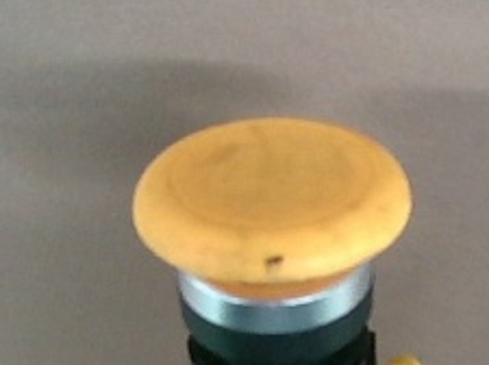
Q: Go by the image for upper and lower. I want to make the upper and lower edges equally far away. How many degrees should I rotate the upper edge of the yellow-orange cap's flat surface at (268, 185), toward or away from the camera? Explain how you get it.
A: Normal (right, down, forward): x=-0.07, y=-0.85, z=-0.52
Result: turn it toward the camera by 58 degrees
